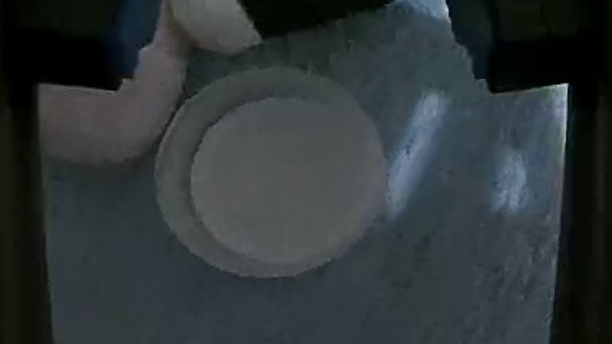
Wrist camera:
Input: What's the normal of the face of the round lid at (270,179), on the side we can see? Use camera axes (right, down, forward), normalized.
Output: (-0.23, -0.13, -0.96)
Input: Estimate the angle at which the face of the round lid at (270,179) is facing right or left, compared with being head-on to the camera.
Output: 15 deg left
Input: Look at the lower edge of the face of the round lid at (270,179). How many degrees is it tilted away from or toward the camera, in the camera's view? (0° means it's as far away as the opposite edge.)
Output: 7 deg toward
